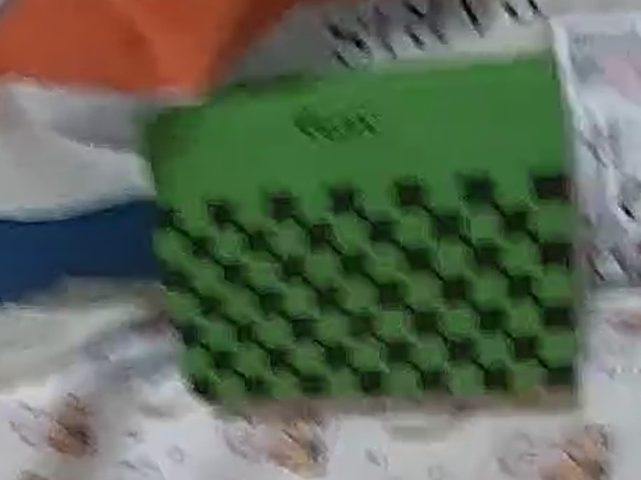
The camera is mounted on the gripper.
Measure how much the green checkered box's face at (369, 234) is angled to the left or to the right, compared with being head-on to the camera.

12° to the left

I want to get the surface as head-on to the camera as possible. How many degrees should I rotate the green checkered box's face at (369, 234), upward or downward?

turn it 16° upward

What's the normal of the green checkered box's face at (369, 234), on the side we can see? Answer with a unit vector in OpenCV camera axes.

(-0.26, 0.27, -0.93)

